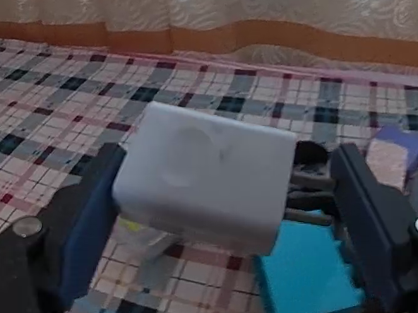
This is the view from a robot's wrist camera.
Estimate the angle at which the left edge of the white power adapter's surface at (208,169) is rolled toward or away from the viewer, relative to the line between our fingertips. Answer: toward the viewer by 2 degrees
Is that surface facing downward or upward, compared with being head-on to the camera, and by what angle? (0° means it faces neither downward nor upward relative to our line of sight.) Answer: upward by 25 degrees
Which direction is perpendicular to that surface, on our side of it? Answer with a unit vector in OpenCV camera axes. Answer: [0.01, -0.46, -0.89]
